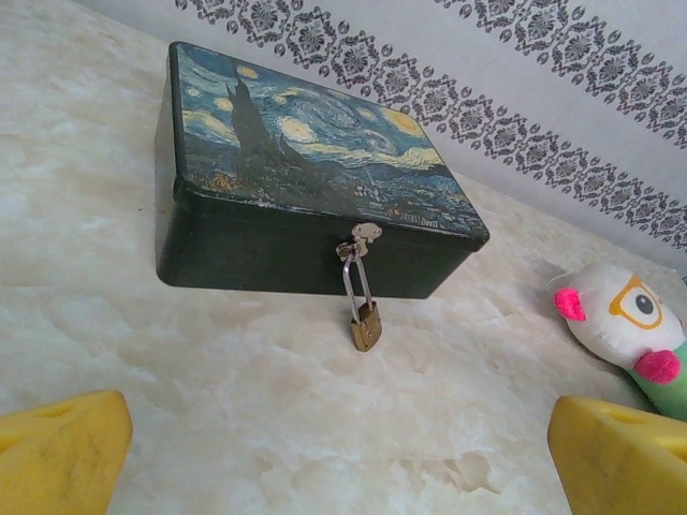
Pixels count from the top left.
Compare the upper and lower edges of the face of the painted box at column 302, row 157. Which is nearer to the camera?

The lower edge

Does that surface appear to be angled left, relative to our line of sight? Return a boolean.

False

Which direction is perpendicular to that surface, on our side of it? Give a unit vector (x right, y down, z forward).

(0.44, -0.63, -0.64)

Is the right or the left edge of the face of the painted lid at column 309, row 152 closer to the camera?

The left edge

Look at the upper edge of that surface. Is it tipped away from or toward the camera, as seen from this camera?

Away from the camera

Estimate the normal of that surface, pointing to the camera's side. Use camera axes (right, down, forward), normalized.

(0.44, -0.63, -0.64)

